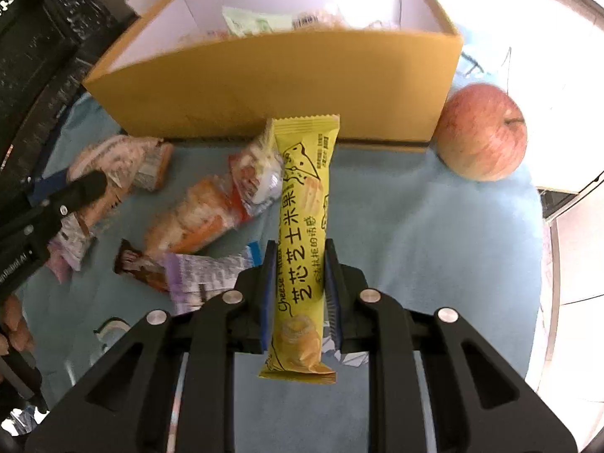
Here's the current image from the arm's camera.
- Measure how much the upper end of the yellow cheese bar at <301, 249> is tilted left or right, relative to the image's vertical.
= 4 degrees right.
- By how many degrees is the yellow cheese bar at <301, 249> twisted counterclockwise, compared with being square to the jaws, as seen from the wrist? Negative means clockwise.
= -4
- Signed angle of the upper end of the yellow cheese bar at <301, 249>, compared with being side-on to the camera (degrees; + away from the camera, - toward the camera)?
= 12
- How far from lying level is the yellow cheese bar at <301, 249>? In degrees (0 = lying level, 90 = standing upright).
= 4 degrees.
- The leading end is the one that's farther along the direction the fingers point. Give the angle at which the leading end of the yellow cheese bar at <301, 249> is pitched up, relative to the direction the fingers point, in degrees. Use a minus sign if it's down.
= 52
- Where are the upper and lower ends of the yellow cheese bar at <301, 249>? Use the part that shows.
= <310, 114> and <292, 383>
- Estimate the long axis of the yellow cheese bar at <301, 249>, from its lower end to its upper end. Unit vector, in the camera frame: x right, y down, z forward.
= x=0.06, y=-0.97, z=0.24
